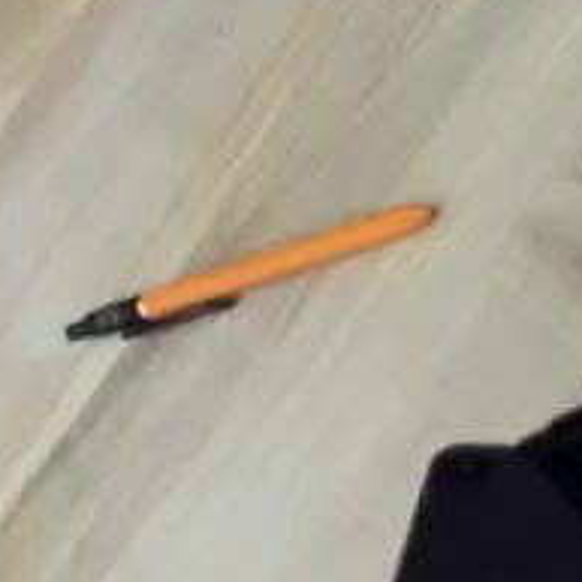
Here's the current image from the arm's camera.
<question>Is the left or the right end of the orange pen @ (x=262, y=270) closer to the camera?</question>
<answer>right</answer>
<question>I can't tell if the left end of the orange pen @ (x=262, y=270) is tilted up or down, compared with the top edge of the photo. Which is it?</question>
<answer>down</answer>
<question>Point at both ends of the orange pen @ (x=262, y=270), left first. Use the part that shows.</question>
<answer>(x=69, y=340) and (x=434, y=208)</answer>
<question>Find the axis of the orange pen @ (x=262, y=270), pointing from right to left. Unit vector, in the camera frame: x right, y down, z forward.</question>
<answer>[-0.82, 0.32, 0.48]</answer>
